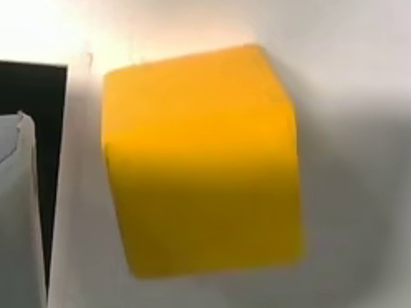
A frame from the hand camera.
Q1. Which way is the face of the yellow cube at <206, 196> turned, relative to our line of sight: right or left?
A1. right

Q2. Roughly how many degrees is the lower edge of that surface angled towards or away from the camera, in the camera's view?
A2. 32 degrees away

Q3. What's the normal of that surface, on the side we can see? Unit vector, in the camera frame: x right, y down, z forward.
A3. (0.14, 0.46, -0.88)

